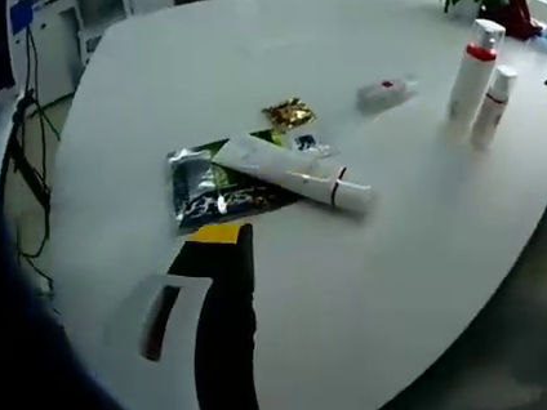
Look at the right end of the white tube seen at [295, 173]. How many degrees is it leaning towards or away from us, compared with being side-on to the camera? towards us by 27 deg
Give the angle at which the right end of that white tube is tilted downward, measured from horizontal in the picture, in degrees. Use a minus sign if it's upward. 21
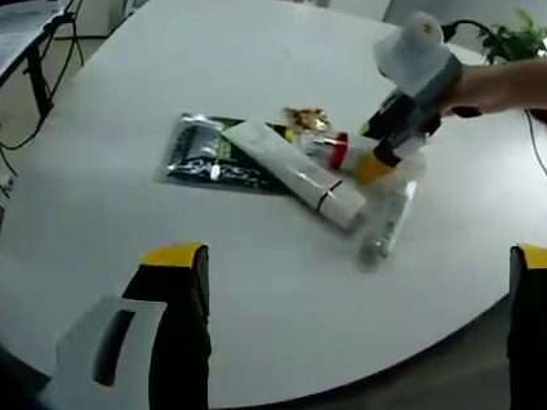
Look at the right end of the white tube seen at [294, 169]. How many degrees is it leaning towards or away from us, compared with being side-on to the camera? towards us by 29 deg
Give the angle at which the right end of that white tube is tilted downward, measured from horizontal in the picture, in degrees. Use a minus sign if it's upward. 38
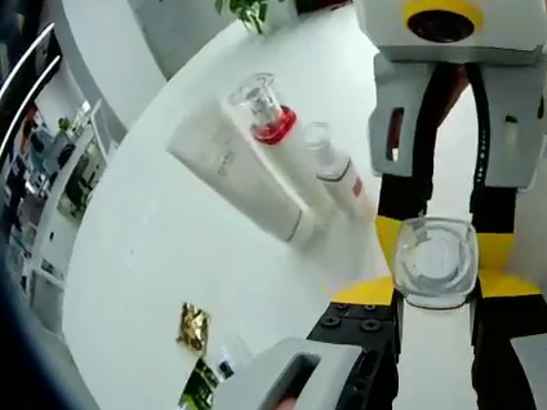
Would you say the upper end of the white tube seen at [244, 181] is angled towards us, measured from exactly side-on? yep
